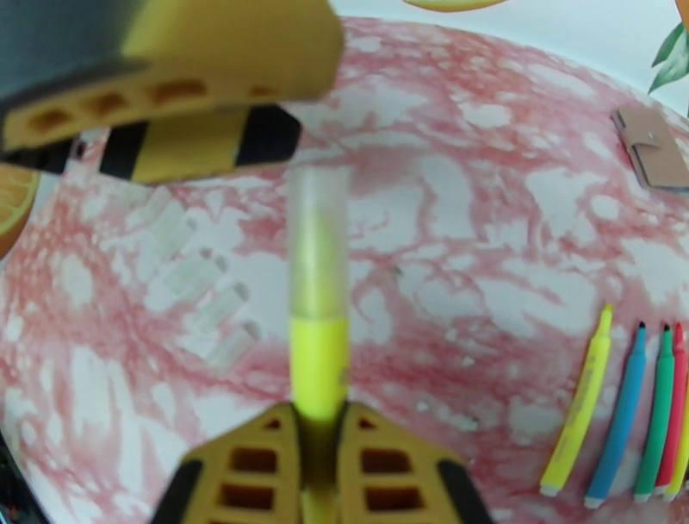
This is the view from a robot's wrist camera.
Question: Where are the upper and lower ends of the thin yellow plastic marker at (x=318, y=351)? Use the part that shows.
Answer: (x=318, y=170) and (x=321, y=523)

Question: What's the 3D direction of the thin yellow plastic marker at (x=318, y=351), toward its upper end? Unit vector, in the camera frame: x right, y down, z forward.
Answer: (-0.01, -1.00, -0.01)

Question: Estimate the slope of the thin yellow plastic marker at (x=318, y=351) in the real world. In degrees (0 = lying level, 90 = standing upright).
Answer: 28 deg

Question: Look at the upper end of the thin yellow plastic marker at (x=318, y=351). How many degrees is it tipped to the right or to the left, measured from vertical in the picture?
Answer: left by 1 deg

